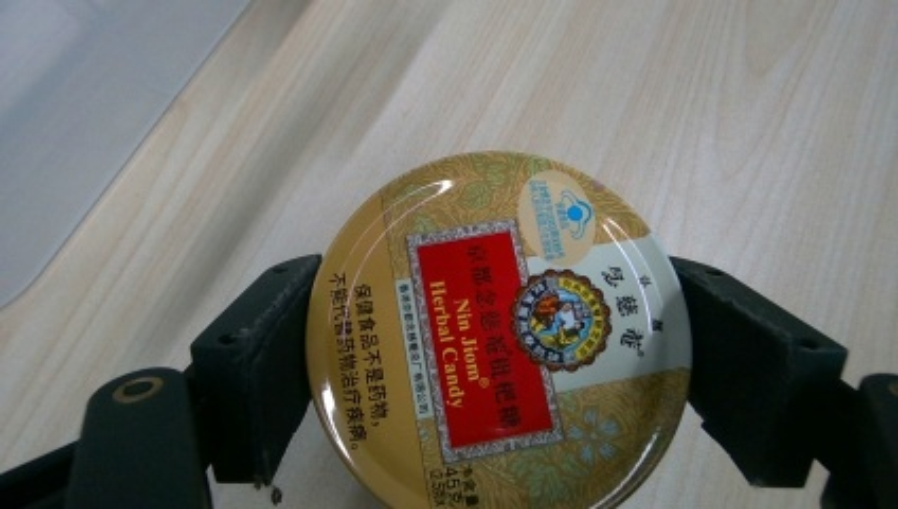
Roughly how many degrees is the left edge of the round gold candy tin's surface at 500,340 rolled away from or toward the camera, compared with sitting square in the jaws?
1° away from the camera
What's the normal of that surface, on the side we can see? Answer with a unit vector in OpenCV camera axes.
x=-0.01, y=-0.17, z=-0.99
